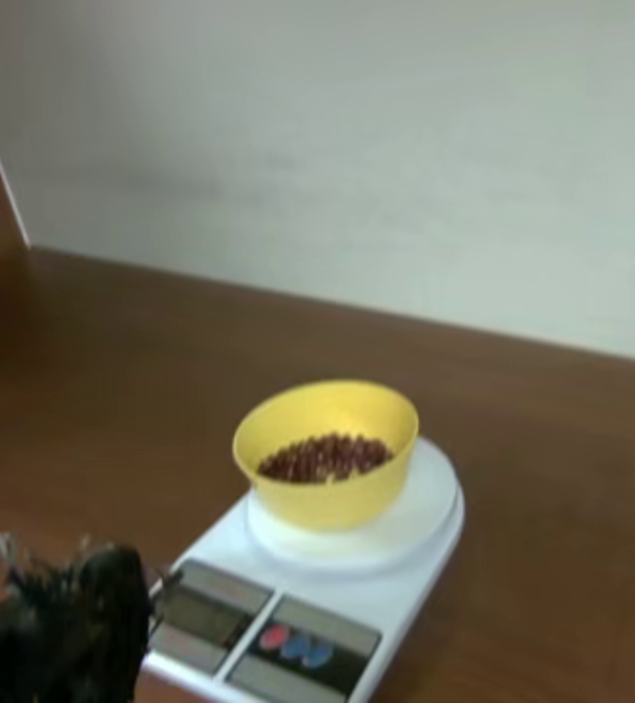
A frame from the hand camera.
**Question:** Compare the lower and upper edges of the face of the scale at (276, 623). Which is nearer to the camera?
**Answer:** lower

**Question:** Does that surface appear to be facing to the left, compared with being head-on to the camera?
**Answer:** yep

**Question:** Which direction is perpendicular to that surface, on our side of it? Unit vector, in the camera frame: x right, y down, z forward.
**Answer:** x=-0.16, y=-0.83, z=-0.54

